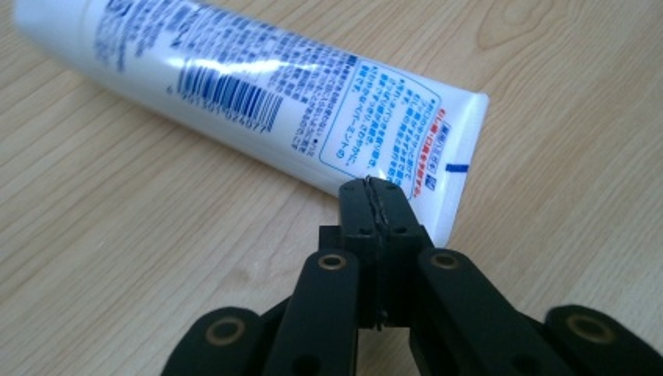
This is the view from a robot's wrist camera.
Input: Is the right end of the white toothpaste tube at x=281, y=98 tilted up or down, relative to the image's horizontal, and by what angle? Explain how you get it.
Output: Ends: right x=481, y=161; left x=14, y=14
Result: 18 deg down
